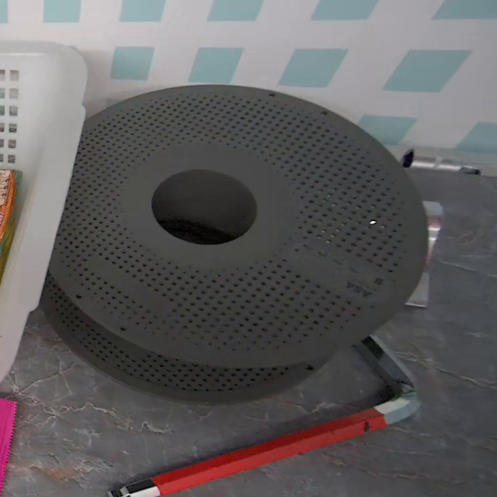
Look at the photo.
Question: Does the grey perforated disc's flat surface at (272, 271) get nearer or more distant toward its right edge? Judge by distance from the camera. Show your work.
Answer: Normal (right, down, forward): [0.31, -0.55, -0.77]
Result: more distant

